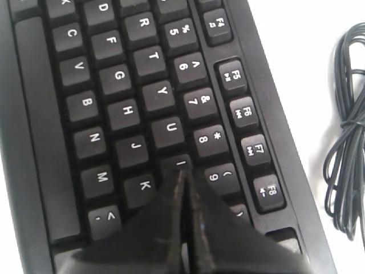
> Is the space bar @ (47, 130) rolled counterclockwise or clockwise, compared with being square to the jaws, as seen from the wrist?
CCW
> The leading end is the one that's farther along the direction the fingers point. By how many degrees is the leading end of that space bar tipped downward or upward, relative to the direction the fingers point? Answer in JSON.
{"direction": "up", "degrees": 59}
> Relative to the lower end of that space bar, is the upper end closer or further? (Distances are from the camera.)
further
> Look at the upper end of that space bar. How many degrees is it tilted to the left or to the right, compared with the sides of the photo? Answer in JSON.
{"direction": "left", "degrees": 10}
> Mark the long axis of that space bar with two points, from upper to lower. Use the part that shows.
(26, 17) and (66, 238)
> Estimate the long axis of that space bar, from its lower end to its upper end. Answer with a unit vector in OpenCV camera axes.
x=-0.25, y=-0.96, z=0.13
